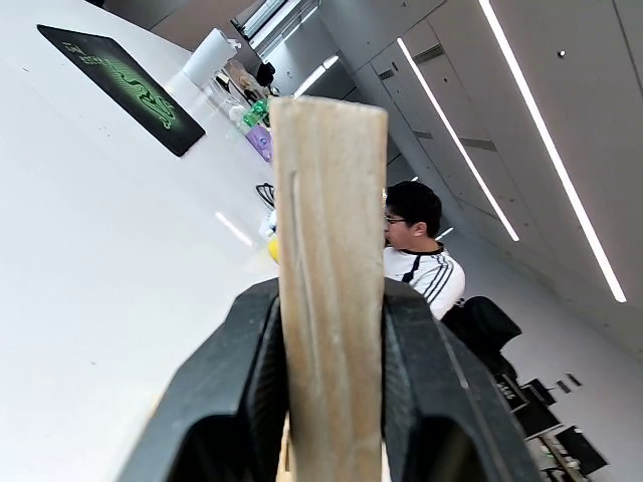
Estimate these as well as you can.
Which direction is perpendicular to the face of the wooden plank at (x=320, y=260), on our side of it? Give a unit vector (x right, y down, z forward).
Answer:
[-0.01, 0.07, -1.00]
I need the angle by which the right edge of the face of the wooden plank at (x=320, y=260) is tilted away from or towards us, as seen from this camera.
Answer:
0 deg.
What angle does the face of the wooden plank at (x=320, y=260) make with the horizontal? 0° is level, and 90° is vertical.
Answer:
81 deg.
